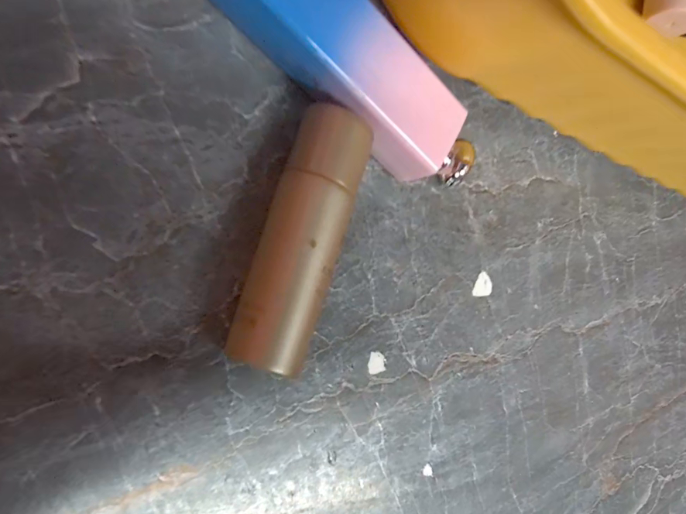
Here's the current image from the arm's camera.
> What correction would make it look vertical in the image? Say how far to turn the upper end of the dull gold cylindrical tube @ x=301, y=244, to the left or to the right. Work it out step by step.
Ends: upper x=344, y=108; lower x=261, y=369
Result: turn it to the left by 18°
